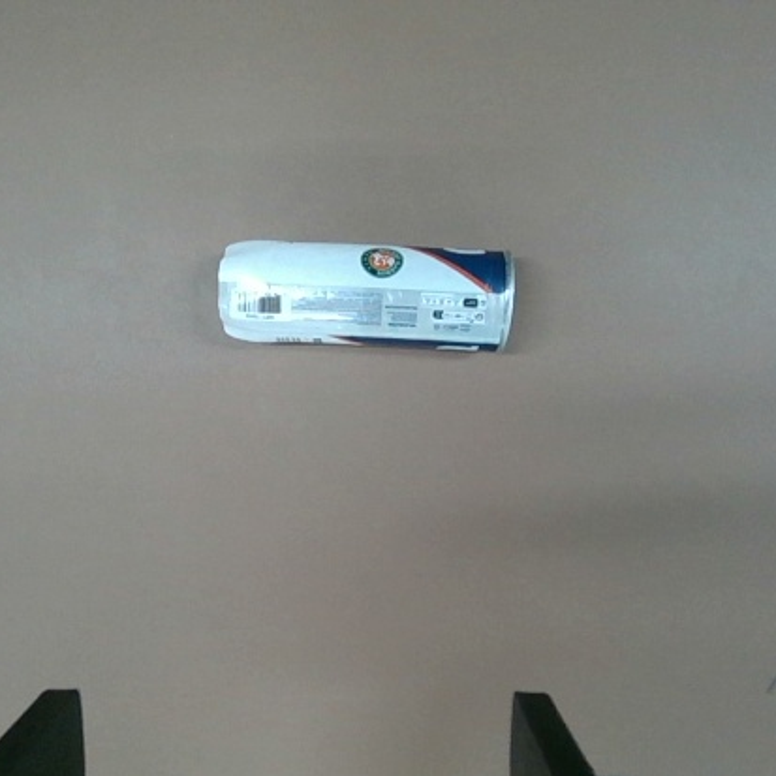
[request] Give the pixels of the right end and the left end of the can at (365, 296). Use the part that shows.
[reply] (513, 302) and (218, 291)
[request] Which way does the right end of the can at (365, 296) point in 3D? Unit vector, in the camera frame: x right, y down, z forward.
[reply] [1.00, 0.05, 0.00]
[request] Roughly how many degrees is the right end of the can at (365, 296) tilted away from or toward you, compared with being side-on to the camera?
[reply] 2 deg toward
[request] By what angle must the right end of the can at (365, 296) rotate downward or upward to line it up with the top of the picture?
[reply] Turn it 2 deg up
